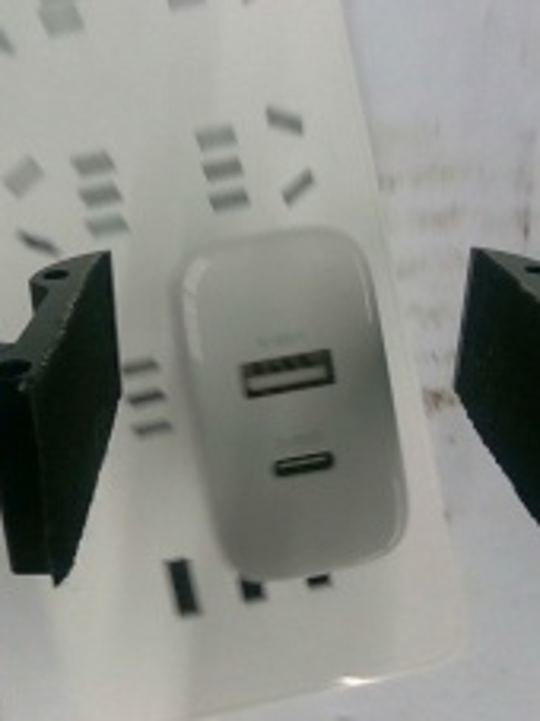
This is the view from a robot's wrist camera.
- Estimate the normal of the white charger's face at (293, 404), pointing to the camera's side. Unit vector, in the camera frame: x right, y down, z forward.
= x=0.07, y=0.08, z=-0.99
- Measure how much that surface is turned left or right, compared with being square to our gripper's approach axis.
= 1 deg right
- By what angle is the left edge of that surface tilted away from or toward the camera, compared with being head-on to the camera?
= 6 deg toward the camera
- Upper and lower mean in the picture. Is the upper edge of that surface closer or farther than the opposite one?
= Closer
